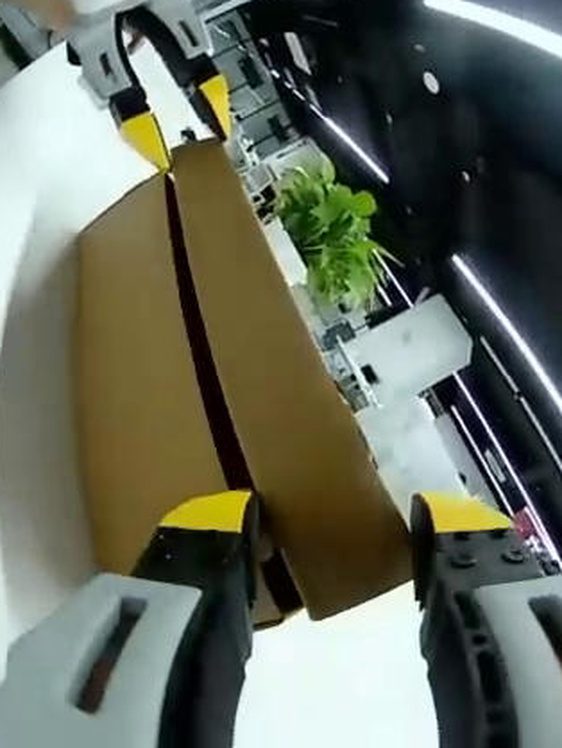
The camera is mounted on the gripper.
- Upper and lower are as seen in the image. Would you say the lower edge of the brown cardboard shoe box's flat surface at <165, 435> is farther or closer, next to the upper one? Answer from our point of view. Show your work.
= Normal (right, down, forward): [-0.46, -0.30, -0.83]
Result: Closer
